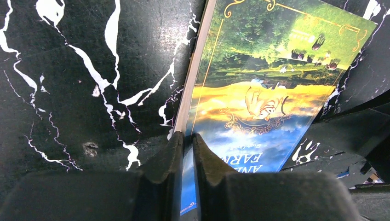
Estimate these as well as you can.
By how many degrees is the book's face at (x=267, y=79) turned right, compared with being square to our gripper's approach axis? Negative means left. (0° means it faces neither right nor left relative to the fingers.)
21
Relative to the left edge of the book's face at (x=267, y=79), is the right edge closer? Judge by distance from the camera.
no
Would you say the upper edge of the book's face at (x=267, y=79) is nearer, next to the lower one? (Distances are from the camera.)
yes
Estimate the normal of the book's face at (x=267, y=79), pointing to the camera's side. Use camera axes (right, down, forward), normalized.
(0.36, 0.51, -0.78)
